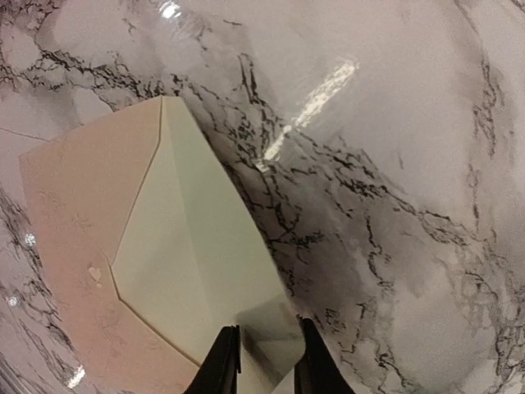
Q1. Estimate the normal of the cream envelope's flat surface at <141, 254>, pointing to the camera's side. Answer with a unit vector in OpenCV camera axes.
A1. [-0.18, 0.15, -0.97]

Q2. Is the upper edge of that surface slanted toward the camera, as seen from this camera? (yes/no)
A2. Yes

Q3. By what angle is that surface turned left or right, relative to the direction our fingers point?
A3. 13° left

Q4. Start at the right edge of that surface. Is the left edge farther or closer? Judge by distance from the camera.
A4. Farther

